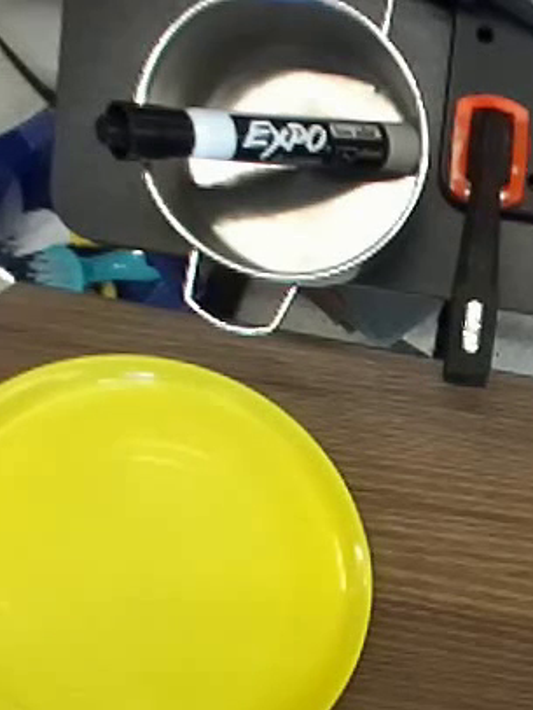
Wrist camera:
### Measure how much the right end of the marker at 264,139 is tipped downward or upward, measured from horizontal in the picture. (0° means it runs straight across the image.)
5 degrees downward

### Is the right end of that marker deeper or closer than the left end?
Deeper

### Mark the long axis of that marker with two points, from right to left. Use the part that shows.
420,152 and 96,125

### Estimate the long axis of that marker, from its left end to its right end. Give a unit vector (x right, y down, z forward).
x=0.98, y=-0.03, z=0.17

